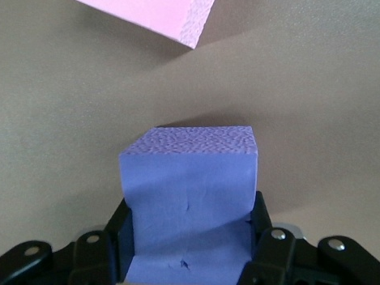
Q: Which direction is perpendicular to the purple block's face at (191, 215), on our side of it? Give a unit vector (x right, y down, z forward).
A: (-0.12, 0.28, -0.95)
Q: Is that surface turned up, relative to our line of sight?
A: no
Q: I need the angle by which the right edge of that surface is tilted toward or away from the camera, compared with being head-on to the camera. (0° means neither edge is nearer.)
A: toward the camera by 7°
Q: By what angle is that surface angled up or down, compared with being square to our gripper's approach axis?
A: down by 1°
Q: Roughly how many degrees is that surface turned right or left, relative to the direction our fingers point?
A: left by 3°
